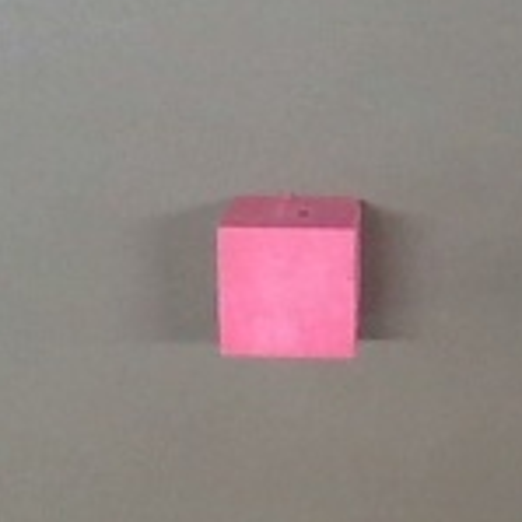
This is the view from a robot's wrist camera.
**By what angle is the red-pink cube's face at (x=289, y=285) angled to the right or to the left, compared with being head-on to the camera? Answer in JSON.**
{"direction": "left", "degrees": 5}

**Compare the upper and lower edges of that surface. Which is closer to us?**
Upper

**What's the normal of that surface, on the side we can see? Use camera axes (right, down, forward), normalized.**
(-0.10, 0.28, -0.96)

